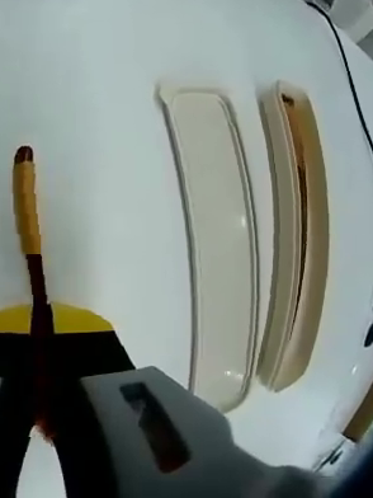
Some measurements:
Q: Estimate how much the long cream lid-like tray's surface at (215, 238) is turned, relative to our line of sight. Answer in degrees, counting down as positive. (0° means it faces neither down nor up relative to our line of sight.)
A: 1
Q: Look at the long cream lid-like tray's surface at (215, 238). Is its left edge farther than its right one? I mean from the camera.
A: nope
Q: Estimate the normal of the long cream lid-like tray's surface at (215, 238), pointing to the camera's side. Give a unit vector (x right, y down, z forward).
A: (0.49, 0.05, -0.87)
